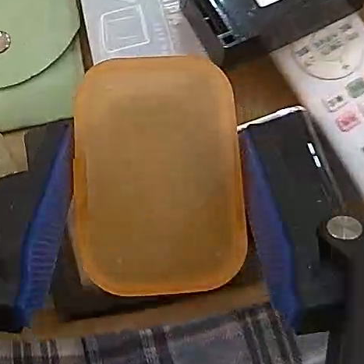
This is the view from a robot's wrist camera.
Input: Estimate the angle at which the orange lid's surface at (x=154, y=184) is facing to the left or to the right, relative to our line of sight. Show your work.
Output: Normal (right, down, forward): x=0.06, y=0.19, z=-0.98
Result: 0 deg
